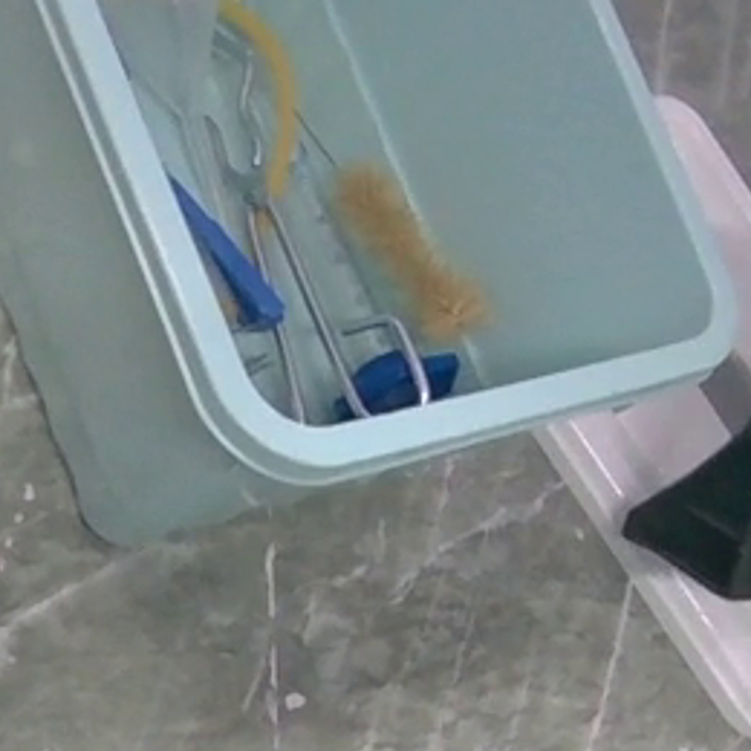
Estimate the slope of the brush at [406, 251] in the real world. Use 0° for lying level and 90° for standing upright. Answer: 17 degrees.
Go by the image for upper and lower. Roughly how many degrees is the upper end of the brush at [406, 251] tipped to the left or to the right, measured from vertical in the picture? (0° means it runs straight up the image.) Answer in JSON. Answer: {"direction": "left", "degrees": 37}
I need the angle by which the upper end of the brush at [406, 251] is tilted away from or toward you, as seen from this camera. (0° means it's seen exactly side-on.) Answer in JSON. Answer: {"direction": "away", "degrees": 29}
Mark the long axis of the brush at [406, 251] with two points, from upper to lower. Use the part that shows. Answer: [342, 166] and [469, 336]
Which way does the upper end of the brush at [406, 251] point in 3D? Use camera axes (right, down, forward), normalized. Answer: (-0.53, -0.73, 0.43)
